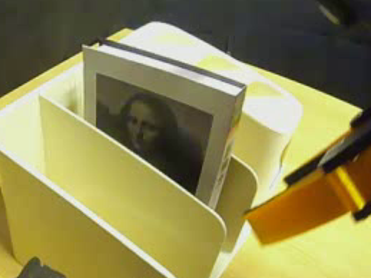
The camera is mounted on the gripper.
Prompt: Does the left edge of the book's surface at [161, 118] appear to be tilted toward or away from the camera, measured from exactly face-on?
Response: away from the camera

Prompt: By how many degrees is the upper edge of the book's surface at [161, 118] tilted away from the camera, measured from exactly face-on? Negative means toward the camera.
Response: -24

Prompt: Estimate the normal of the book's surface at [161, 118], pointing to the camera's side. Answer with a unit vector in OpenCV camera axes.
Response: (-0.50, 0.37, -0.78)

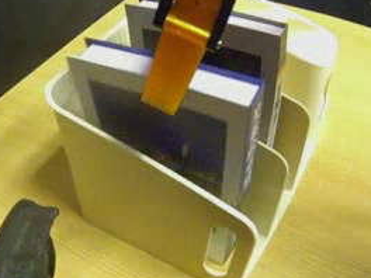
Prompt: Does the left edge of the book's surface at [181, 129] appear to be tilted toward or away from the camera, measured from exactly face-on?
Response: away from the camera

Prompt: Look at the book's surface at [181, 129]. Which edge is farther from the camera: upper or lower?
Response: the lower edge

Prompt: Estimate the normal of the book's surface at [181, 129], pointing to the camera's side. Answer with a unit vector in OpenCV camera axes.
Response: (-0.45, 0.62, -0.64)

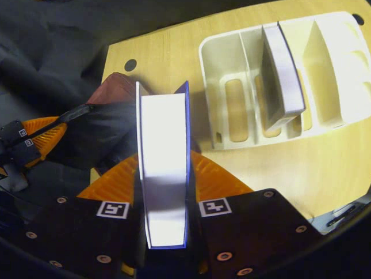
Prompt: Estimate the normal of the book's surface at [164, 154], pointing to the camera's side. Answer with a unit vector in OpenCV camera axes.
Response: (0.02, 0.16, -0.99)

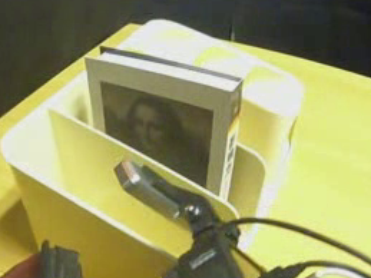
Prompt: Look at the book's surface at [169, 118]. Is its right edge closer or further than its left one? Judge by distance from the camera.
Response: closer

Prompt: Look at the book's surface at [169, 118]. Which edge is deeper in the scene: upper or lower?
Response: the lower edge

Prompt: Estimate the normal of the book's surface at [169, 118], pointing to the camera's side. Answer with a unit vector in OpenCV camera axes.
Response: (-0.47, 0.45, -0.76)

